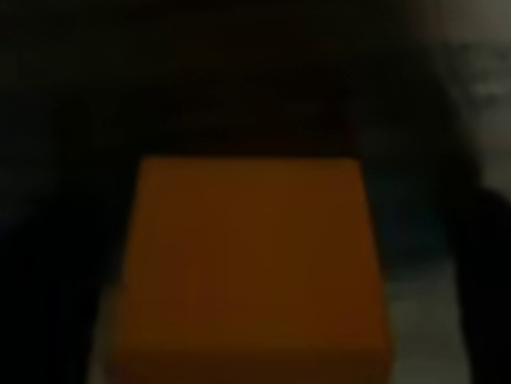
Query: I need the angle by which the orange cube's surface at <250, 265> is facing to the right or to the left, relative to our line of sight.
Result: 1° right
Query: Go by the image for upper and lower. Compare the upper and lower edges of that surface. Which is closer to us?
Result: Lower
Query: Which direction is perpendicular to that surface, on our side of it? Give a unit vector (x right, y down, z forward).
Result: (0.02, -0.68, -0.73)
